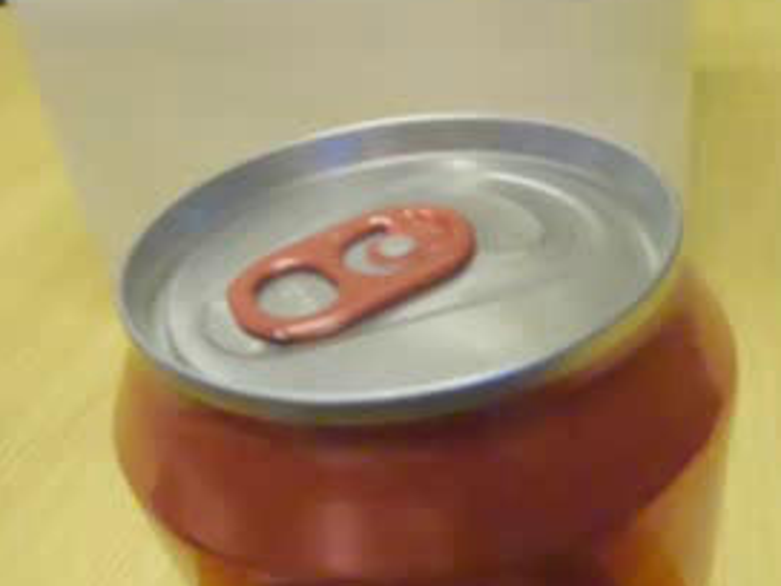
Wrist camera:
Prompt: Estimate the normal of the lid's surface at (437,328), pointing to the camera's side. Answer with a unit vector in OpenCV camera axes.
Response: [-0.18, -0.77, -0.62]

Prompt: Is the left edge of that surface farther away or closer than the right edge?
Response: farther away

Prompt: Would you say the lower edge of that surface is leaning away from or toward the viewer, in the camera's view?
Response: toward

